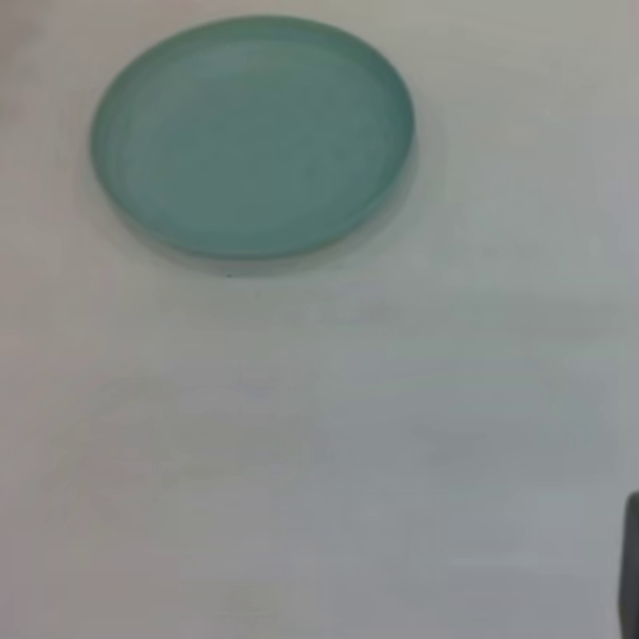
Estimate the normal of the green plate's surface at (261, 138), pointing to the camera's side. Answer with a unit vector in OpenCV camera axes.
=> [-0.08, -0.50, -0.86]
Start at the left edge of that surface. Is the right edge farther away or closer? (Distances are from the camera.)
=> Closer
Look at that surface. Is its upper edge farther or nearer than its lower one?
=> Farther
